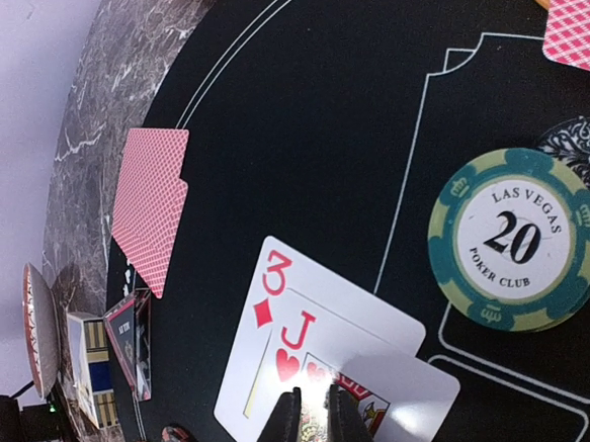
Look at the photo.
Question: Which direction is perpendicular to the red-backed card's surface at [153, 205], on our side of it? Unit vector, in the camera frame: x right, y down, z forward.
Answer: x=-0.65, y=-0.07, z=-0.76

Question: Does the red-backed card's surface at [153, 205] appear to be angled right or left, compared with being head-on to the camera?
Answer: left

